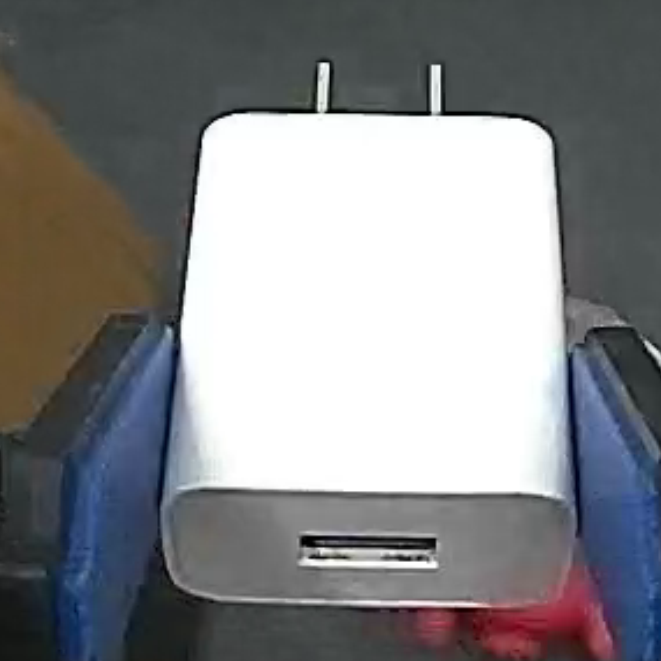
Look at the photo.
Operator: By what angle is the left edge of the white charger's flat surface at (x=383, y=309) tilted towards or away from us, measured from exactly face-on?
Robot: Away by 1°.
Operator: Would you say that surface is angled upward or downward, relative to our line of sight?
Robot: Up.
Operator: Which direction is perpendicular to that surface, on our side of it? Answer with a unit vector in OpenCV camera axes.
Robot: x=-0.04, y=-0.55, z=-0.84
